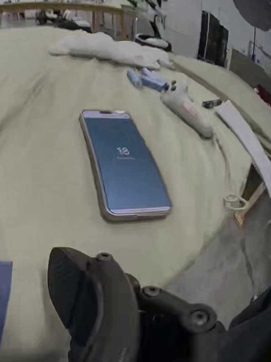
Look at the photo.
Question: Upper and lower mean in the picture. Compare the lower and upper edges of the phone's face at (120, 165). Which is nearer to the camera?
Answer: The lower edge.

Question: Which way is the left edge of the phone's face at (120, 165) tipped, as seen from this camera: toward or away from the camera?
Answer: Toward.

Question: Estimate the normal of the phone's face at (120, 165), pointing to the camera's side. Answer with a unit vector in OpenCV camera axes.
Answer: [0.38, -0.61, -0.70]

